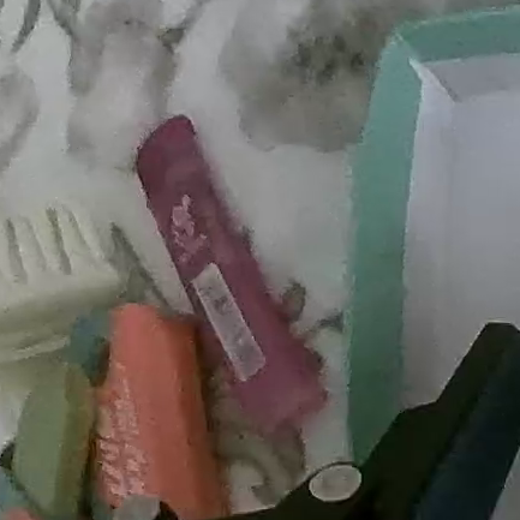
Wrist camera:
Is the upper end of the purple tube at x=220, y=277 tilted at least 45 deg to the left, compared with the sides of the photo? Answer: No
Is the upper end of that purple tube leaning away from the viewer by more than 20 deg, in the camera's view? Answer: Yes
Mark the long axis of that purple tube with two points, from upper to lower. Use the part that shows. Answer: x=157, y=124 and x=298, y=422
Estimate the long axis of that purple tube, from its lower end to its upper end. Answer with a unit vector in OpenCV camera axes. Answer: x=-0.43, y=-0.78, z=0.45
